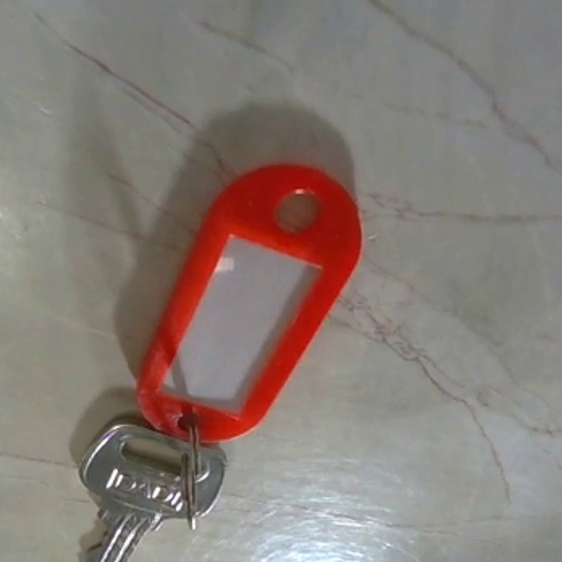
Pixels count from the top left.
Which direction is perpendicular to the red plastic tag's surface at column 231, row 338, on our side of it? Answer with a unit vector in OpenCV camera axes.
(0.14, 0.49, -0.86)
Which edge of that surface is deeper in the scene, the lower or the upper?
Lower.
